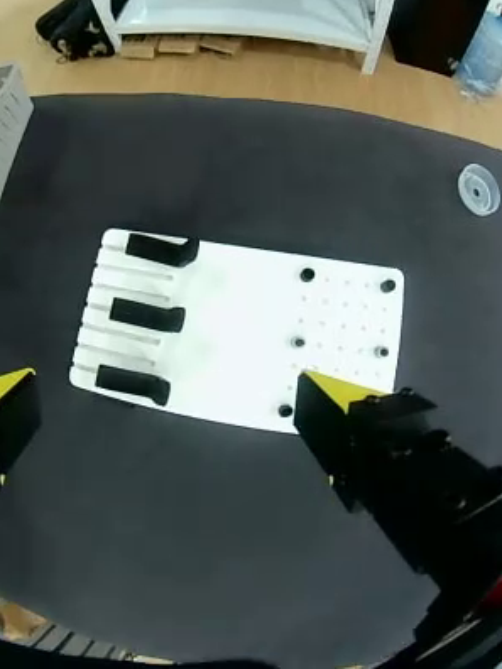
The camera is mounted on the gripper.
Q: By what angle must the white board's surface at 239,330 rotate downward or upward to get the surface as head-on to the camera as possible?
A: turn it down by 5°
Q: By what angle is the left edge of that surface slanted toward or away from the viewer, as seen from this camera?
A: 0°
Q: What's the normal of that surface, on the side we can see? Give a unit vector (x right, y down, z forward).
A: (0.03, -0.07, -1.00)
